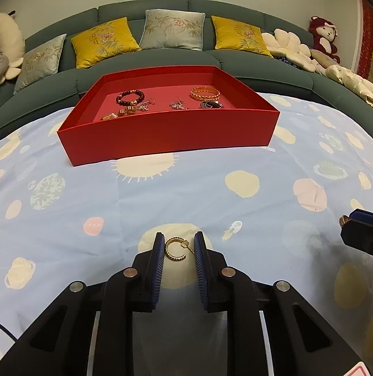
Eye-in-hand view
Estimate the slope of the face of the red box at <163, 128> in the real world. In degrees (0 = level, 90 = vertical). 88 degrees
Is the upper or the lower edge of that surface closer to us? the upper edge
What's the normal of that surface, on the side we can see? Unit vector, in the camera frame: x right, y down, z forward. (0.17, 0.77, -0.61)
